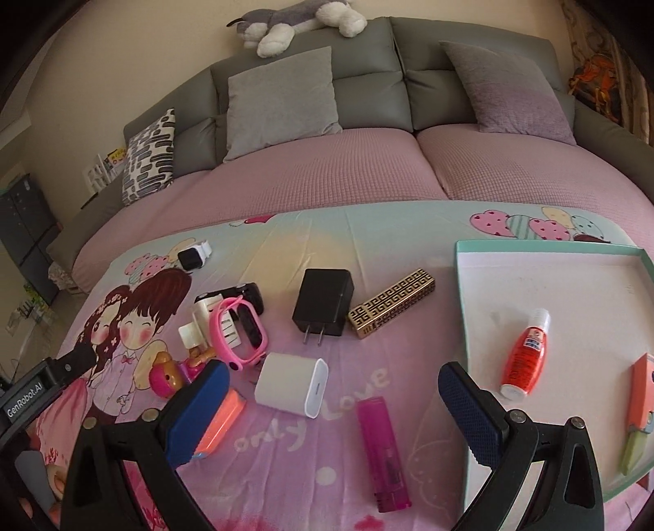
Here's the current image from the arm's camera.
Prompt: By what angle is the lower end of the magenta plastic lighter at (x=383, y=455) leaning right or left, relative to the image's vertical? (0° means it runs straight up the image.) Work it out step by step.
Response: Ends: lower (x=396, y=511); upper (x=369, y=398)
Result: 13 degrees right

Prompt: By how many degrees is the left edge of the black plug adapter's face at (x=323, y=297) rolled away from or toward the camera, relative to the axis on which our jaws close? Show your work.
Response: Normal (right, down, forward): (-0.26, -0.62, -0.74)
Line between the fingertips: (1.00, 0.00, -0.02)
Result: 14 degrees away from the camera

